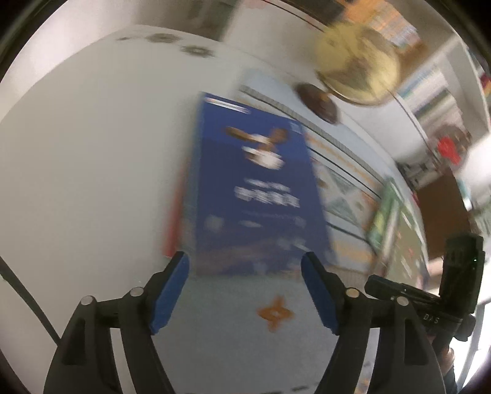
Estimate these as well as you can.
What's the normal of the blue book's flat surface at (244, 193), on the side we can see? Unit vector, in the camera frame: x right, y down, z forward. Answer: x=0.40, y=-0.40, z=-0.83
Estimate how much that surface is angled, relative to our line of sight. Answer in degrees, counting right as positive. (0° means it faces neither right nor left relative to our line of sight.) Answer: 26
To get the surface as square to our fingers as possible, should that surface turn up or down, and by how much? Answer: Turn it 39 degrees down.
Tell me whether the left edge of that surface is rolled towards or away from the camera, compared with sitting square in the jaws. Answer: Towards the camera.
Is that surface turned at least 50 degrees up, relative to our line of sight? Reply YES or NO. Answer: NO
